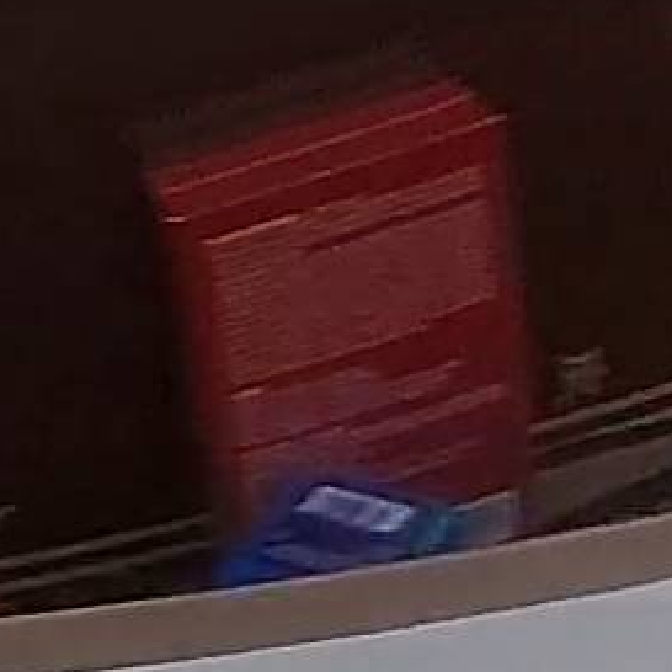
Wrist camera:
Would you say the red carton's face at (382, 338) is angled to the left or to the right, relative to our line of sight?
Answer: Right
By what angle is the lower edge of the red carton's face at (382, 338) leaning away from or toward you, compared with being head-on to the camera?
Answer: 22 degrees away
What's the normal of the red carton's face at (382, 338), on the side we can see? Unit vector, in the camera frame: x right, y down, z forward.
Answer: [0.29, 0.36, -0.89]
